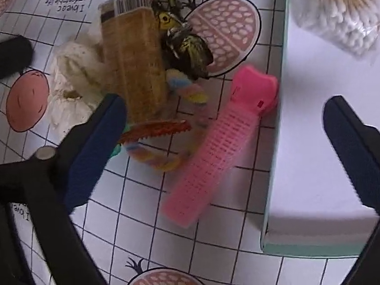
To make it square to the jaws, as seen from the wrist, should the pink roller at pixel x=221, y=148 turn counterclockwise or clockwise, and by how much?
Turn it 34° CCW
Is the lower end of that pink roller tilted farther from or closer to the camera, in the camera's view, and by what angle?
6° farther
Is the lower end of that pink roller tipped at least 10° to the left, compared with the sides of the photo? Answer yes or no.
Yes
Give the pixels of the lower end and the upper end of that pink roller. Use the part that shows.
x=174, y=222 and x=264, y=71
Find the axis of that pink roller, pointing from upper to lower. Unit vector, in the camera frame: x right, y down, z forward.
[-0.50, 0.86, 0.13]
